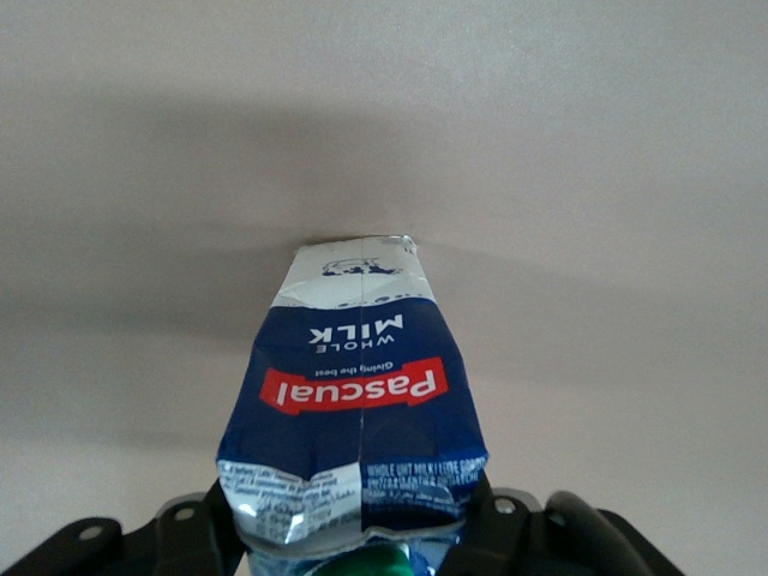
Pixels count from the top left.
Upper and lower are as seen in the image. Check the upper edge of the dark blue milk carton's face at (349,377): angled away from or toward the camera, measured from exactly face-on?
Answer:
away
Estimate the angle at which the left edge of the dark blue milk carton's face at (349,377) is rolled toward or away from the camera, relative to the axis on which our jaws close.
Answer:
away by 4 degrees
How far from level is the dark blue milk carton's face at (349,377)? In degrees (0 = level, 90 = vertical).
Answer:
90 degrees
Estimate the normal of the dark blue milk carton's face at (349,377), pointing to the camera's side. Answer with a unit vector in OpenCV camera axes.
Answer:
(-0.07, -0.92, -0.39)
